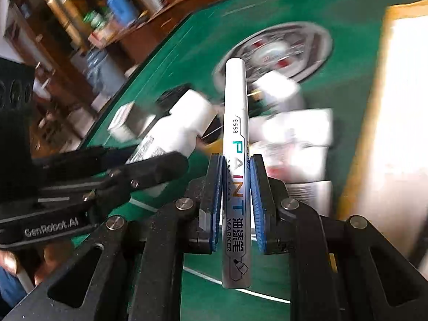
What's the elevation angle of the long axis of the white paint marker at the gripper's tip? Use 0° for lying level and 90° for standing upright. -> 13 degrees
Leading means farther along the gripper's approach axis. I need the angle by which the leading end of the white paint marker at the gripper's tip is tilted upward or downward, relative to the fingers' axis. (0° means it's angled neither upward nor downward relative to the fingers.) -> 42 degrees up
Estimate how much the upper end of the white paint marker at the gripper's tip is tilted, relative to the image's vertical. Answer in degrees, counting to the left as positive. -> 1
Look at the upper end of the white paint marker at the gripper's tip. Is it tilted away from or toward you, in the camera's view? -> away
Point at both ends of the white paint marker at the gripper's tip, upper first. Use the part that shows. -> column 235, row 58 and column 239, row 288
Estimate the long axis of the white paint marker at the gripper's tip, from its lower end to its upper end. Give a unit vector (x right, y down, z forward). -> x=0.03, y=-0.94, z=0.34
